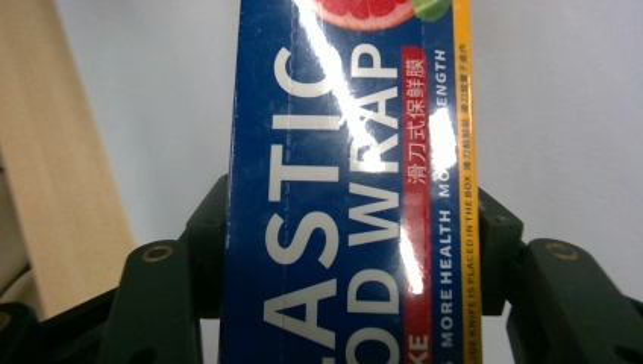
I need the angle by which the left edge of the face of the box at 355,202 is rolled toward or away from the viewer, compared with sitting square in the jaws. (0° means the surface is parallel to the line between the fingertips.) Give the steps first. Normal (right, down, forward): (0.00, -0.13, -0.99)
Line between the fingertips: (1.00, 0.01, 0.01)
Result: 1° away
